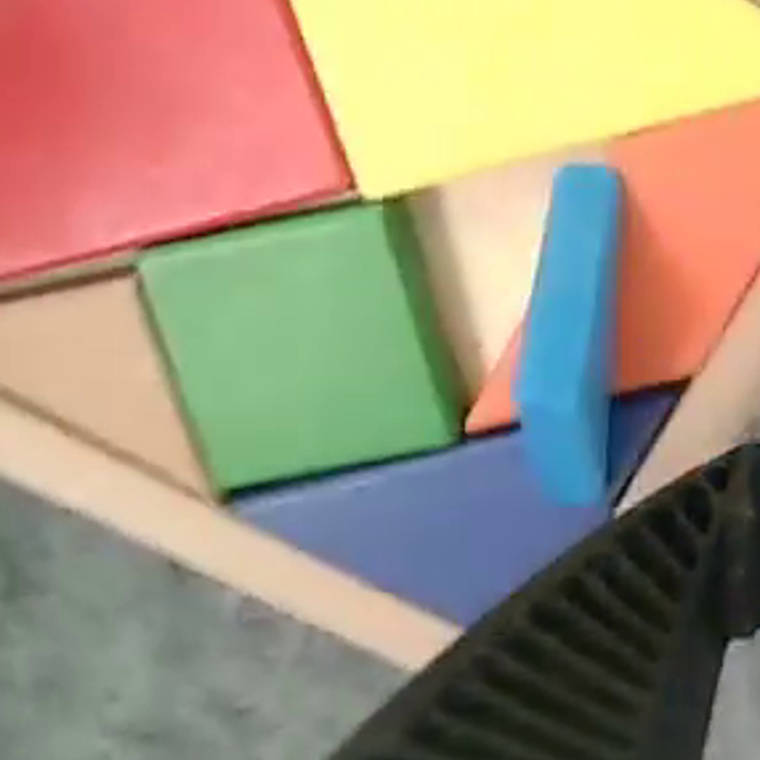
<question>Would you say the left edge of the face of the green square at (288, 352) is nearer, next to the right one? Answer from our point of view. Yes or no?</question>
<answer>no</answer>
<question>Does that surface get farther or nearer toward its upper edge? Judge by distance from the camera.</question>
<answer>nearer</answer>
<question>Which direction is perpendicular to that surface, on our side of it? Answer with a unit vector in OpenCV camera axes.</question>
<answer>[-0.32, 0.35, -0.88]</answer>
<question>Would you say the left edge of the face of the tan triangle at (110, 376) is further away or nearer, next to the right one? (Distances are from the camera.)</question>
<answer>further away</answer>
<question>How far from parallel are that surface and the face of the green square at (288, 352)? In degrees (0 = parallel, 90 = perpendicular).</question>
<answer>1 degree</answer>
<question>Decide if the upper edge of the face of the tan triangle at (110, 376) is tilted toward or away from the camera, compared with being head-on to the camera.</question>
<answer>toward the camera</answer>
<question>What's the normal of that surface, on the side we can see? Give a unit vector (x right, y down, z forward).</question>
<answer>[-0.32, 0.33, -0.89]</answer>
